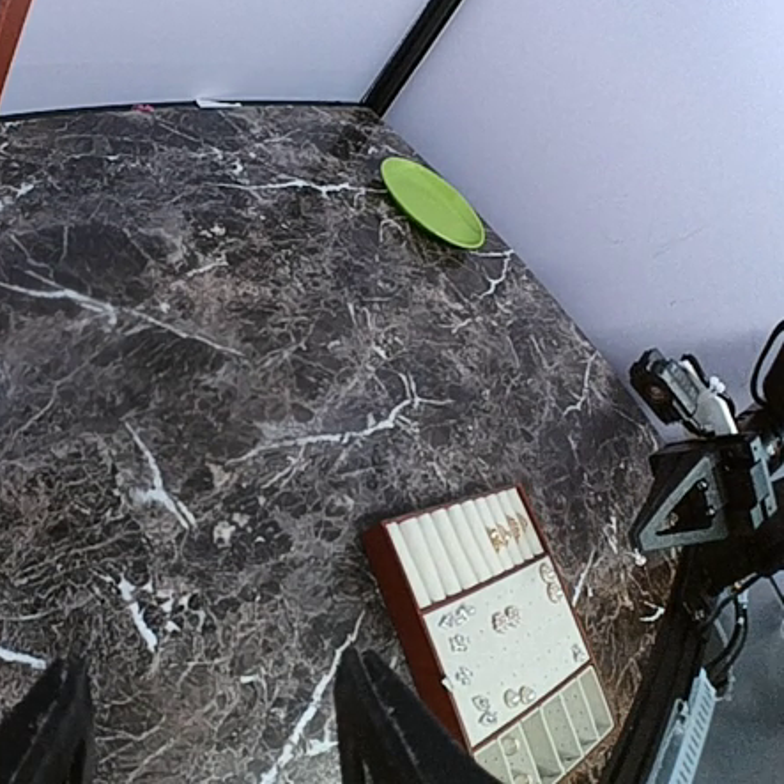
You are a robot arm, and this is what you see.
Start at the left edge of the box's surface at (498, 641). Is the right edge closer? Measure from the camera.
No
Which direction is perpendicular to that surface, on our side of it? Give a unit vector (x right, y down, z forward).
x=0.58, y=-0.55, z=-0.60
